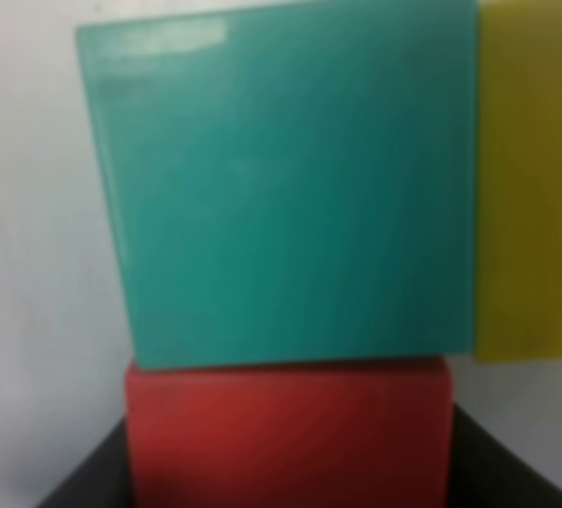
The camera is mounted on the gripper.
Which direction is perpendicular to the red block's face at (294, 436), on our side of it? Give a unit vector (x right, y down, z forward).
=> x=0.02, y=0.33, z=-0.94
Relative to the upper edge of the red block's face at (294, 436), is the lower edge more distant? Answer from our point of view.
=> Yes.
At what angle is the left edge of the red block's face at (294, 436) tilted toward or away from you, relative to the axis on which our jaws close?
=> Away by 2 degrees.
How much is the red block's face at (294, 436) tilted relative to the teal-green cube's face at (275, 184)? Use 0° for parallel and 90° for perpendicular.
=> 1 degree.
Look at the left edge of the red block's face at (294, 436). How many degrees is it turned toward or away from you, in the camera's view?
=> Toward by 3 degrees.
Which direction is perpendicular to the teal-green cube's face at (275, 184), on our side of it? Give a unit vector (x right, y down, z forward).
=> x=0.05, y=0.33, z=-0.94
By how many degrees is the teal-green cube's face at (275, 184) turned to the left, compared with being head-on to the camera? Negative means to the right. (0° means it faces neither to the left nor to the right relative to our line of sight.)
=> -2
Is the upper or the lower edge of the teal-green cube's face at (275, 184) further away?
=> Lower.
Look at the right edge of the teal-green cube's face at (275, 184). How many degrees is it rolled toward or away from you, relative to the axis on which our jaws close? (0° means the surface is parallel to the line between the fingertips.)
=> Toward by 1 degree.
